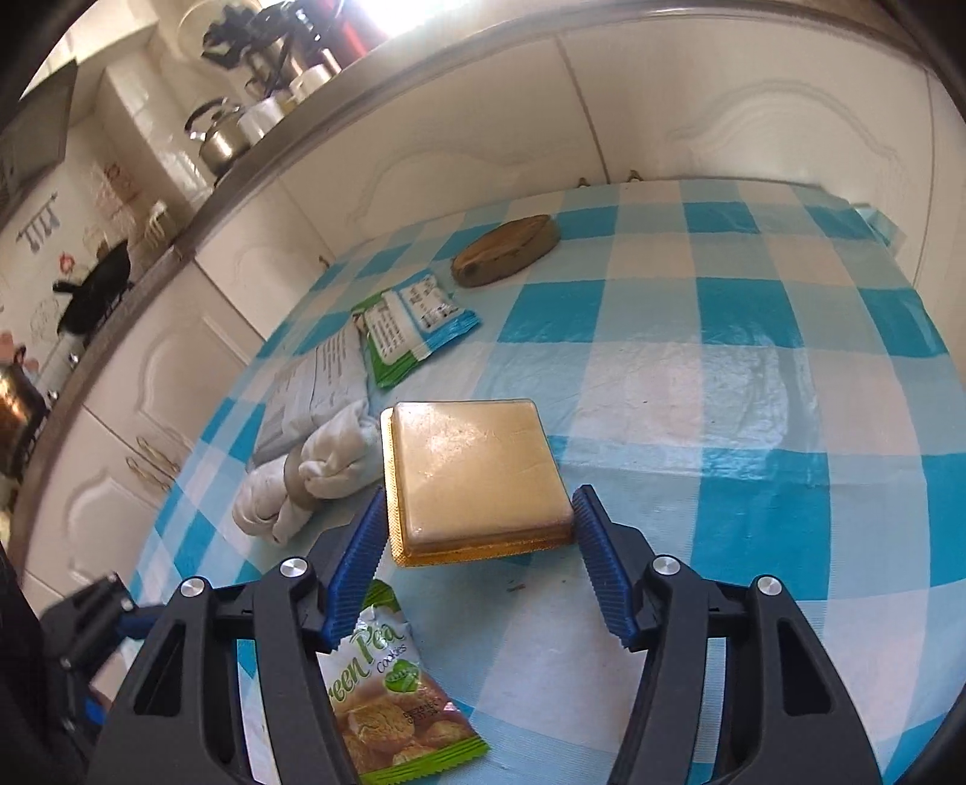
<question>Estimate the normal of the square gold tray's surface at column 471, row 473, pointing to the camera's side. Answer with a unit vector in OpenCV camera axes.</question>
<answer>[0.12, -0.69, -0.71]</answer>
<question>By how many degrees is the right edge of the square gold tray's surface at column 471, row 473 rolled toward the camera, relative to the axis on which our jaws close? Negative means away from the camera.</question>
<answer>-7</answer>
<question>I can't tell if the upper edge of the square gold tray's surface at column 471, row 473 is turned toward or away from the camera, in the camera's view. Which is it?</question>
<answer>Away from the camera</answer>
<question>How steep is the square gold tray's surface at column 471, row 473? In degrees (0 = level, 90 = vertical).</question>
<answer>29°</answer>
